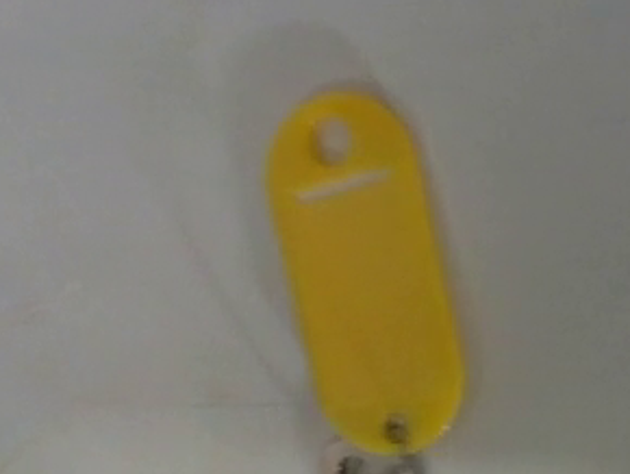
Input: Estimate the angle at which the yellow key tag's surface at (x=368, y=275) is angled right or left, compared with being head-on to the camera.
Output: 23° left
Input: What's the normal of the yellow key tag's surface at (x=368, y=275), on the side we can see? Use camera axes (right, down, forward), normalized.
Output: (-0.45, 0.03, -0.89)
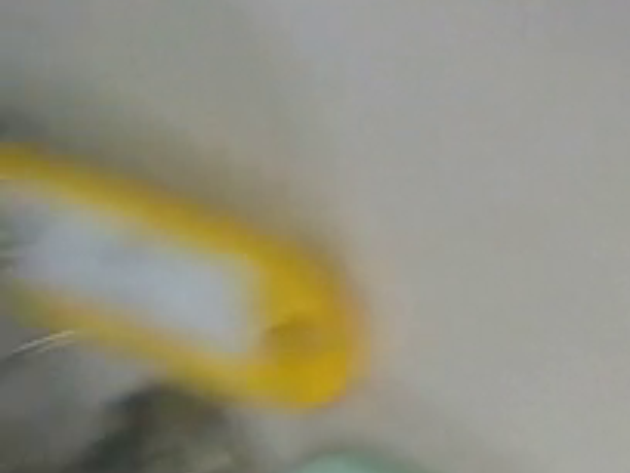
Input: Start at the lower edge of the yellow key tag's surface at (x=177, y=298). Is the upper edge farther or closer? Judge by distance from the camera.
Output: Closer
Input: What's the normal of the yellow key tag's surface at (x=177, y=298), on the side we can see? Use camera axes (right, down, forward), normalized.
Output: (-0.62, 0.29, -0.73)
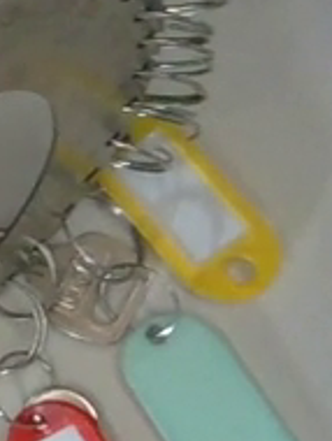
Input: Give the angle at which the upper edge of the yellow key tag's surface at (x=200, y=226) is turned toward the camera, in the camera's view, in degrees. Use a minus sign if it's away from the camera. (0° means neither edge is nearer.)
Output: -7
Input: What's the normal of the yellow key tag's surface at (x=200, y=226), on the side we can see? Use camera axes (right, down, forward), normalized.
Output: (0.04, -0.13, -0.99)
